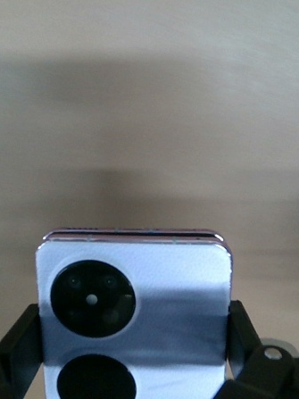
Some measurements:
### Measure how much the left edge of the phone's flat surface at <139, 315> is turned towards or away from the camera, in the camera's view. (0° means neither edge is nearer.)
3° away

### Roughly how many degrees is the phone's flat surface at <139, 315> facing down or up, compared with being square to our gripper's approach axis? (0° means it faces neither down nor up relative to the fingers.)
3° down

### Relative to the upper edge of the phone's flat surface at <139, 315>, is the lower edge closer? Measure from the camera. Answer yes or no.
no

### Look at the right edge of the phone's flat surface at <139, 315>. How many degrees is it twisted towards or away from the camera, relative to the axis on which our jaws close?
0°

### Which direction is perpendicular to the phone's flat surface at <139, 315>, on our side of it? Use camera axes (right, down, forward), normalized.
[-0.02, 0.20, -0.98]

